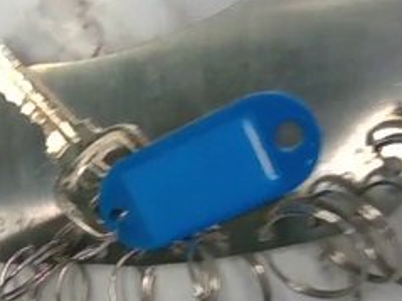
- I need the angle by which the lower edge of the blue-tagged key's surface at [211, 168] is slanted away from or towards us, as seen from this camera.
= 3° away from us
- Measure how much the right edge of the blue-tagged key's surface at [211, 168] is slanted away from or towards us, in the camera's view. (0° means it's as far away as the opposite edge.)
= 4° towards us
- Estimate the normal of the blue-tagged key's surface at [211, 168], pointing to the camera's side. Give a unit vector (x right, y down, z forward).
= (-0.08, 0.02, -1.00)
